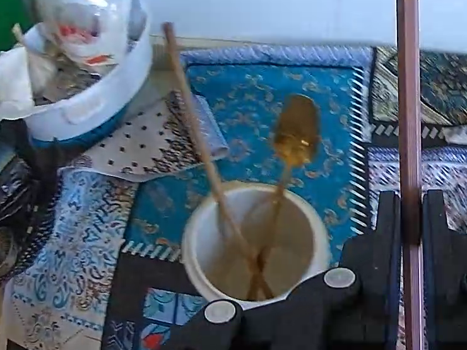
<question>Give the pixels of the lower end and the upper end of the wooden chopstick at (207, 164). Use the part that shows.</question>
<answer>(269, 299) and (165, 22)</answer>
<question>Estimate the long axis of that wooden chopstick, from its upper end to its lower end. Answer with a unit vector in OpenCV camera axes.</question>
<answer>x=0.34, y=0.90, z=0.27</answer>
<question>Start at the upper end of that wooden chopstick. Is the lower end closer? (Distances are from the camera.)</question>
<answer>nope</answer>
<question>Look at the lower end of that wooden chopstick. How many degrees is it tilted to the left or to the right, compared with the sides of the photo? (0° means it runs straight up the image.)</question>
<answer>right by 21 degrees</answer>
